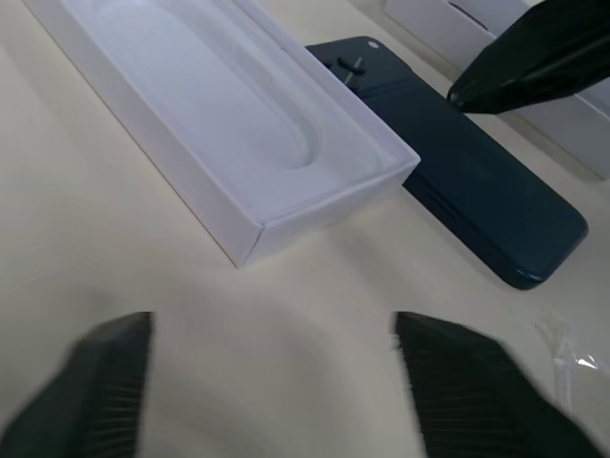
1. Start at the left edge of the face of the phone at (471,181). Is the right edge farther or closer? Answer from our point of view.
farther
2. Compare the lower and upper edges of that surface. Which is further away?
upper
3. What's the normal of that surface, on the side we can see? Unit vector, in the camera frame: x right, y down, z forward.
(0.38, -0.61, -0.70)
